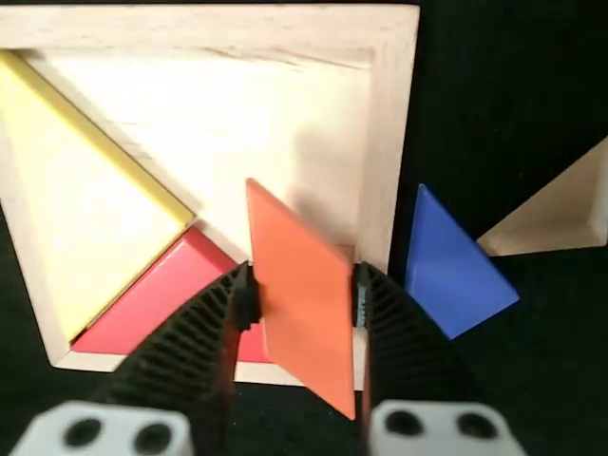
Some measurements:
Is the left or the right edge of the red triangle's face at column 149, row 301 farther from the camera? Left
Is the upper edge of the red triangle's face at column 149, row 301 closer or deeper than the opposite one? Closer
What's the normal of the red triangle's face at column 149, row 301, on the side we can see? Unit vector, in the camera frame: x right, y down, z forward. x=-0.09, y=0.43, z=-0.90
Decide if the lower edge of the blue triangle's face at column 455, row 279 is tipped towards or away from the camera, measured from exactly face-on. Away
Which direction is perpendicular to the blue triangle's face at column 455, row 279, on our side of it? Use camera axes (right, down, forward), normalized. x=-0.16, y=0.43, z=-0.89
